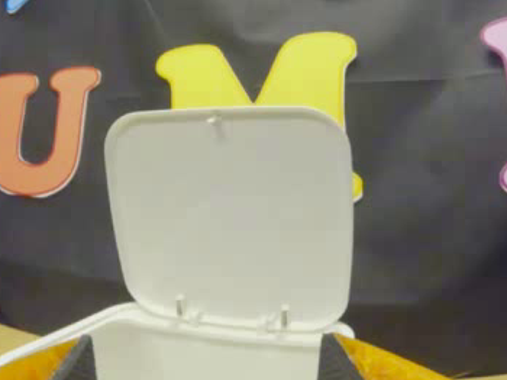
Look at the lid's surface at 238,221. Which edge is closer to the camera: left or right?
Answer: right
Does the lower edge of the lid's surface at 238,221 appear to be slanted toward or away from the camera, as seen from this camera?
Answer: away
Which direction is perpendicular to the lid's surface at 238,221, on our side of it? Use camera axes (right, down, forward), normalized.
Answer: (-0.24, 0.18, -0.95)
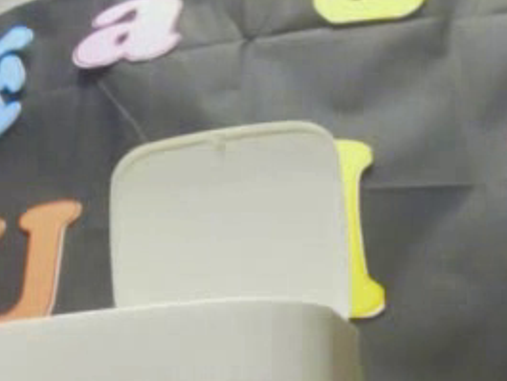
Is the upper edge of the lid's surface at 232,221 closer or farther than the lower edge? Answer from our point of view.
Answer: farther
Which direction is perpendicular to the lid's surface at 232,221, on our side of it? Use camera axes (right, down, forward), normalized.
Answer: (-0.26, -0.28, -0.92)
